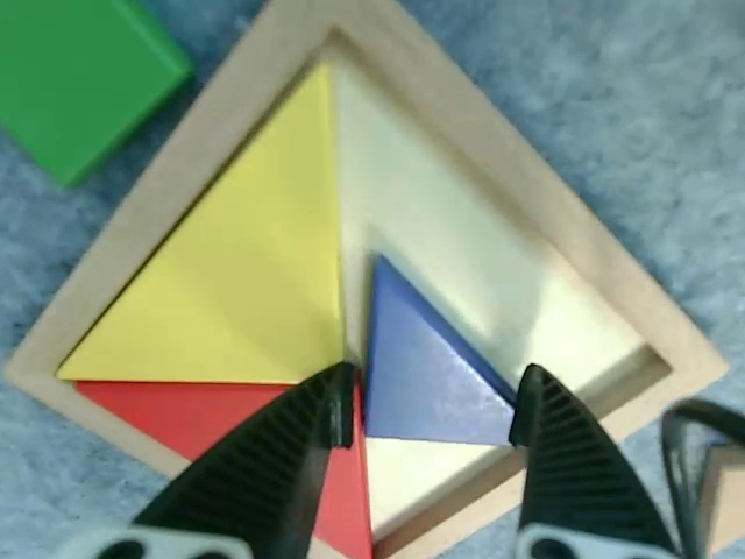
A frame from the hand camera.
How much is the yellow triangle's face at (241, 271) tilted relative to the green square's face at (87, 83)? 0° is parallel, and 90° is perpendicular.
1 degree
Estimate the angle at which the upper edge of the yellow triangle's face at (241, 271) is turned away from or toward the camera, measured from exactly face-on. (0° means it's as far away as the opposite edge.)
toward the camera by 26 degrees
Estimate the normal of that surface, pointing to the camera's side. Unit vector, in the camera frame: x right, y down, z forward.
(-0.04, 0.43, -0.90)
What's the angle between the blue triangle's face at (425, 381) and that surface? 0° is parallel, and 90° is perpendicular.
2 degrees
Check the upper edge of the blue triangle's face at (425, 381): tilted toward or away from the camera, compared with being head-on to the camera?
toward the camera
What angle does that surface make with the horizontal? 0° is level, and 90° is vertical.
5 degrees
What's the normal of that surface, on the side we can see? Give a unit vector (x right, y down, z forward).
(-0.05, 0.41, -0.91)
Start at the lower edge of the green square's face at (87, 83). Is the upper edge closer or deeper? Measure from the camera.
closer
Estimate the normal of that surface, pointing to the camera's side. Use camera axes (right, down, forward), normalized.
(-0.01, 0.43, -0.90)
